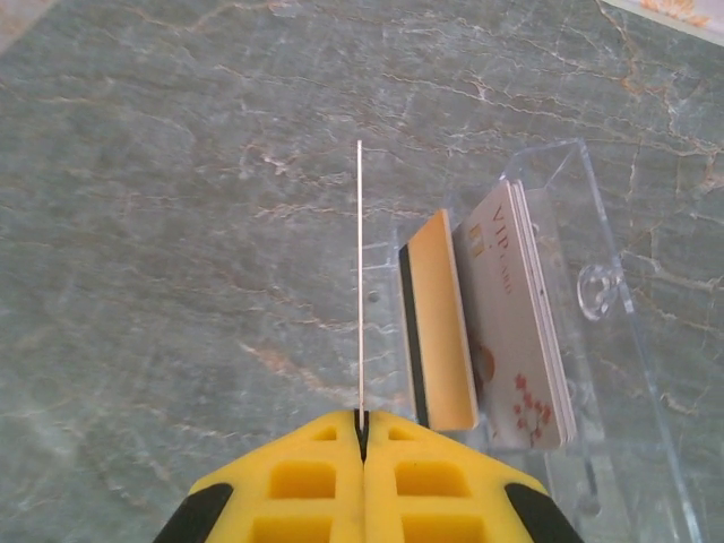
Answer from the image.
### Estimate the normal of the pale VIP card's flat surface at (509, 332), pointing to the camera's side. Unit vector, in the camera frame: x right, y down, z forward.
(-0.96, -0.02, -0.29)

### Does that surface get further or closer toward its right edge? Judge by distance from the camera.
Closer.

